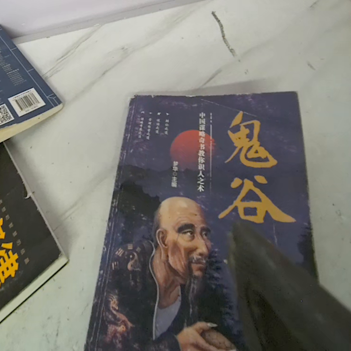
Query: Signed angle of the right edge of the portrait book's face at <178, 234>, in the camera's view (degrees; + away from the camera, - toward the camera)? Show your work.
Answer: Normal (right, down, forward): [-0.06, -0.38, -0.92]
Result: -3
